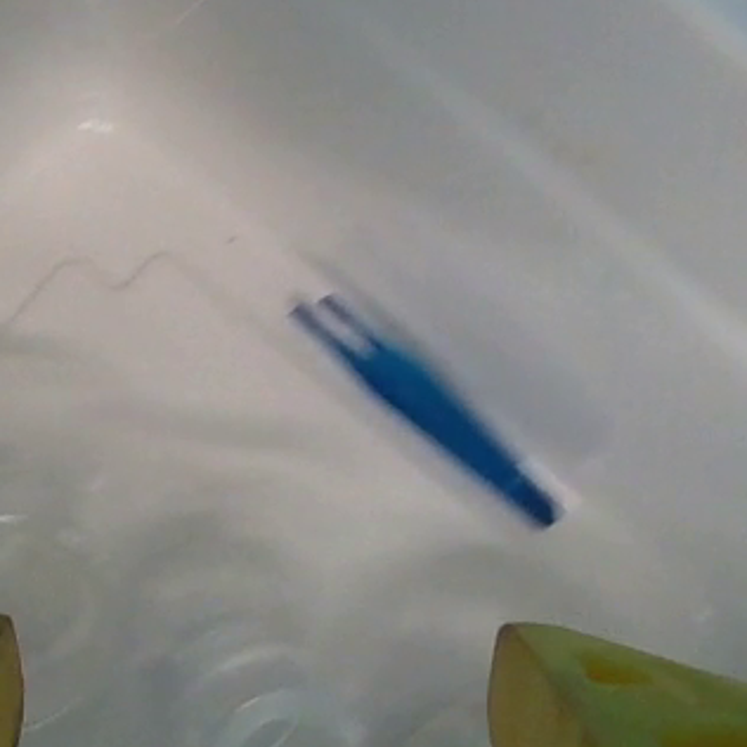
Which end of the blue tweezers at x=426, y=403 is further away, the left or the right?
the right end
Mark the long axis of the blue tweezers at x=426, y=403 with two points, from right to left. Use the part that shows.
x=556, y=519 and x=304, y=294
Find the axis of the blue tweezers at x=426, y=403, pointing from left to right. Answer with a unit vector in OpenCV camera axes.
(0.73, 0.66, 0.16)
